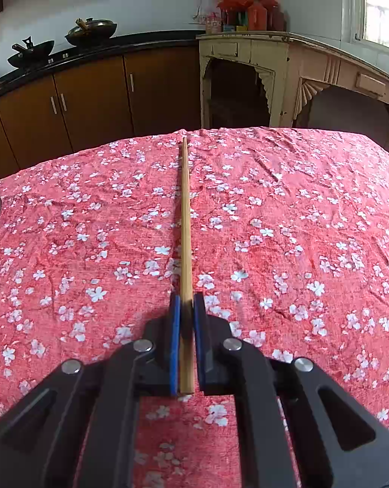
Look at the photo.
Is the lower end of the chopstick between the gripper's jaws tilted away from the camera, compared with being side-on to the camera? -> no
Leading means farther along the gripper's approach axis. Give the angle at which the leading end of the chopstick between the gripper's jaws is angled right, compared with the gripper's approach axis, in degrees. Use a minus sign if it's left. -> -1
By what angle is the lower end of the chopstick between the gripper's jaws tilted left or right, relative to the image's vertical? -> right by 1°
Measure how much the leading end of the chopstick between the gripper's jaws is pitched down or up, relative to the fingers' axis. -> up by 35°
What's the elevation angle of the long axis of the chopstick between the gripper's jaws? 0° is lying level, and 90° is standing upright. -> 0°
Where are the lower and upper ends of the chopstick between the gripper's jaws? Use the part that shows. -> <187, 394> and <185, 136>
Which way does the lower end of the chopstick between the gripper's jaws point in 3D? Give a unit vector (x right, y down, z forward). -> x=0.03, y=0.77, z=-0.64
